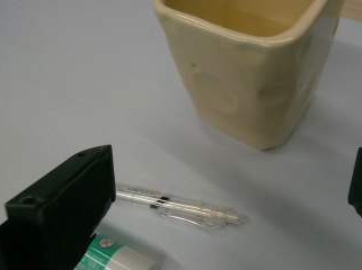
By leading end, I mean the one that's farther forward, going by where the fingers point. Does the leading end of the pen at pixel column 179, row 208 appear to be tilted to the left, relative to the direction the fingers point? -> yes
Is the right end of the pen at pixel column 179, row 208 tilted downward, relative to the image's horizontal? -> yes
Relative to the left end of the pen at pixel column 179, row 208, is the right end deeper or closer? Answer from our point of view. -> closer
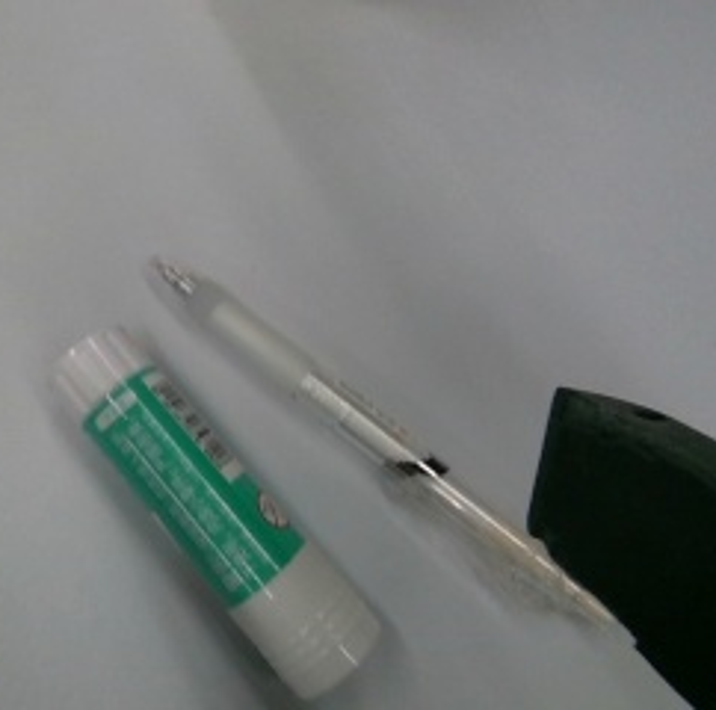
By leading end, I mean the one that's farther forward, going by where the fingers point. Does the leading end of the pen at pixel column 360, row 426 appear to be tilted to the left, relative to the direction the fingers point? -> yes
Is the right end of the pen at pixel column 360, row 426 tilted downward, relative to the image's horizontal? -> yes
